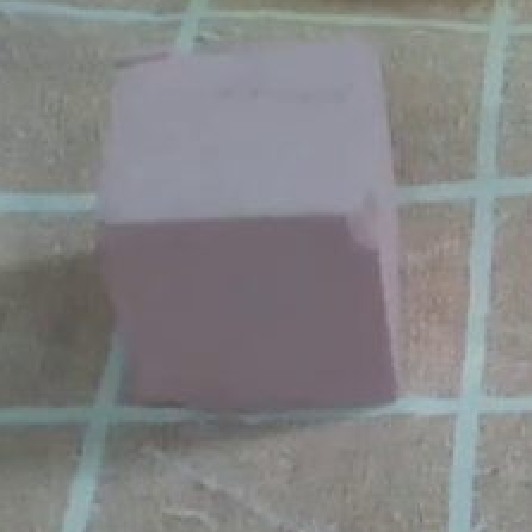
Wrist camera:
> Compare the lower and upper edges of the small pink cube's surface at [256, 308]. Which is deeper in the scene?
lower
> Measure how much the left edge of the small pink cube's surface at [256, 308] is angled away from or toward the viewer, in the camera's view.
away by 9 degrees
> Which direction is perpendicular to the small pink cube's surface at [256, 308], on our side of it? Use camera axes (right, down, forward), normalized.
[-0.11, 0.71, -0.70]
